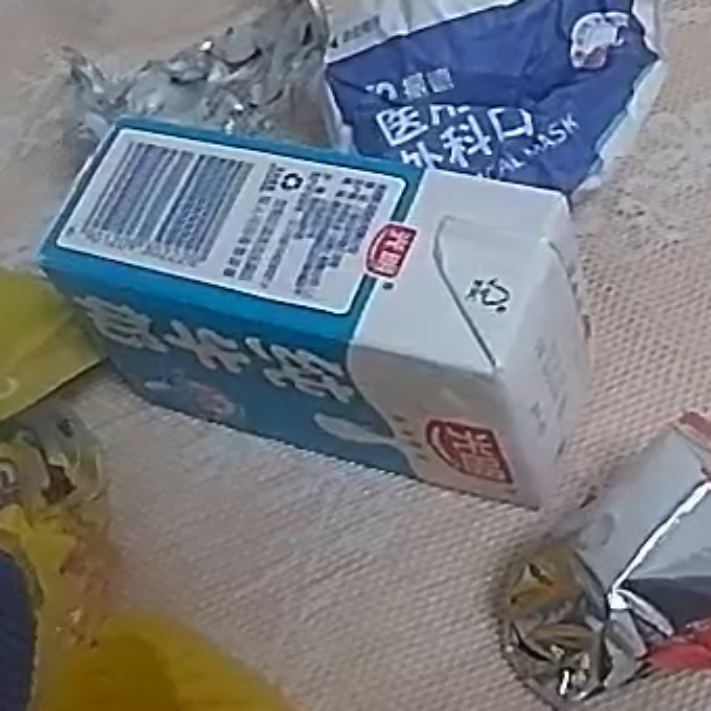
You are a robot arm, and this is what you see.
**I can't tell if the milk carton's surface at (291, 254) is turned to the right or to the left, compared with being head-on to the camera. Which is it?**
left

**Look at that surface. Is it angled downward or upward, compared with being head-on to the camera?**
up

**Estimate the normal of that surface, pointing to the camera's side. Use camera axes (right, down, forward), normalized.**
[-0.25, -0.46, -0.85]

